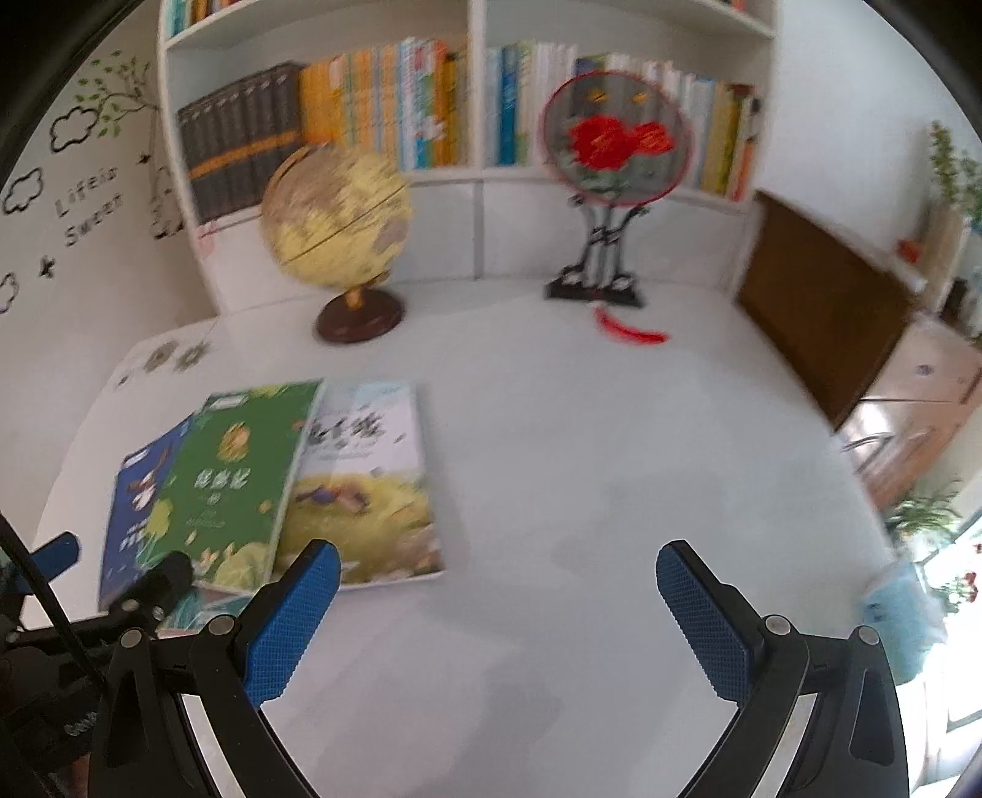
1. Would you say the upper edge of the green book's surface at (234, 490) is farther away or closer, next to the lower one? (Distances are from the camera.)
Farther away
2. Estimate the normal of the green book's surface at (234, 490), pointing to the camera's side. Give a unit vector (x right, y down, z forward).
x=-0.05, y=-0.71, z=-0.70
